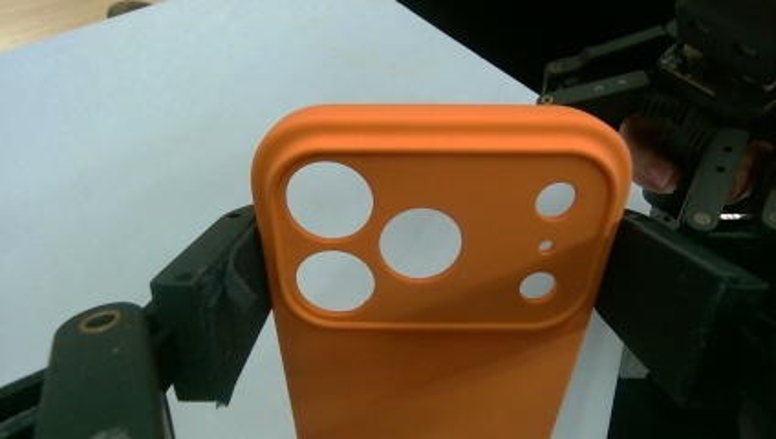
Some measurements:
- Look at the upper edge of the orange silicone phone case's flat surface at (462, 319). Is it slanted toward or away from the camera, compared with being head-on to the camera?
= toward
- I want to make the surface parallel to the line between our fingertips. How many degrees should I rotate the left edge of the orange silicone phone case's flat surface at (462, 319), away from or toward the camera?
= turn it 1° toward the camera
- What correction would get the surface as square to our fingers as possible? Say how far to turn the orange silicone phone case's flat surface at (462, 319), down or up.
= turn it 7° up
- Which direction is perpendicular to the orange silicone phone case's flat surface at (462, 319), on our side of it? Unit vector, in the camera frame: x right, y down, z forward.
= x=-0.03, y=0.42, z=-0.91
